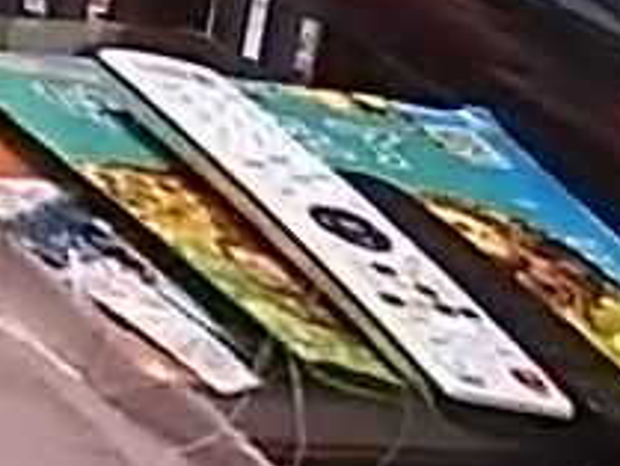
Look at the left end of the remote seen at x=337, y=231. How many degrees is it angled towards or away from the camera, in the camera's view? Away from the camera by 46 deg
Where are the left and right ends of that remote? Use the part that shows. x=111, y=36 and x=547, y=442
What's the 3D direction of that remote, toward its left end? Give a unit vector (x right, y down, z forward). x=-0.52, y=-0.47, z=0.72
